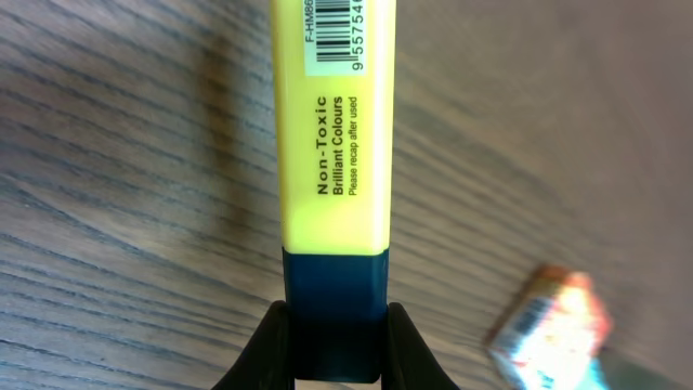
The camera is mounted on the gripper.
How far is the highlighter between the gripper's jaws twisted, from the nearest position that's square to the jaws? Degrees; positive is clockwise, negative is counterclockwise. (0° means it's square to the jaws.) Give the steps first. Ends: upper (333,0); lower (343,382)
Axis, lower to upper (right, down, forward): [-0.02, -0.97, -0.24]
Fingers: [0.00, -0.42, 0.91]
Result: -2
